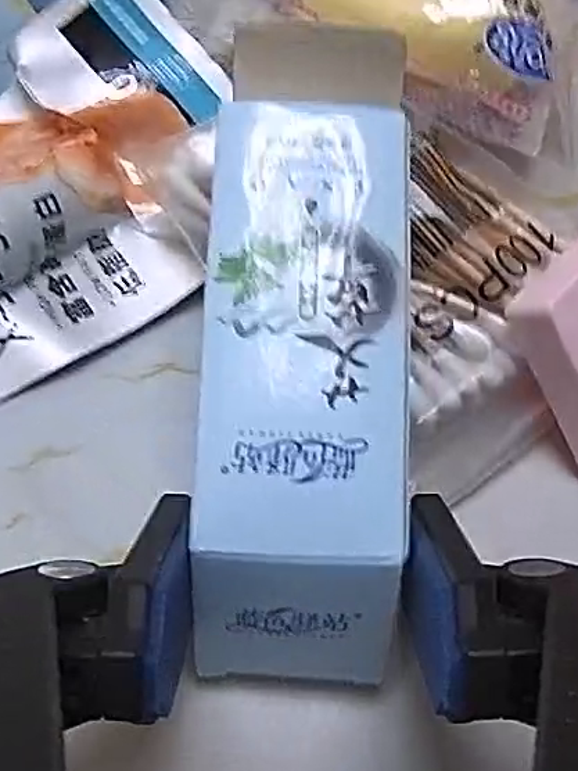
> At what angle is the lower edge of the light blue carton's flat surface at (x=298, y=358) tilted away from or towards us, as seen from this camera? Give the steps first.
Normal (right, down, forward): (0.00, -0.23, -0.97)
Result: 15° towards.
